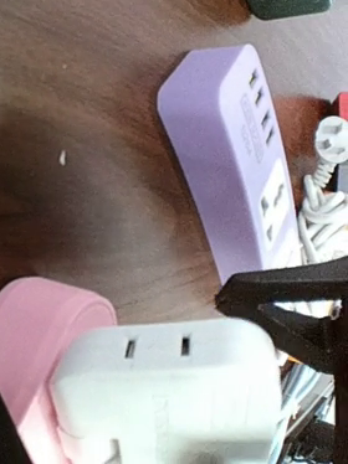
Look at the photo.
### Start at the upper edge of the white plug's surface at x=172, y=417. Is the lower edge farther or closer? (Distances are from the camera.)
Farther

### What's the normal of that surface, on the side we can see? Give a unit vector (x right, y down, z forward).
(-0.05, 0.39, -0.92)

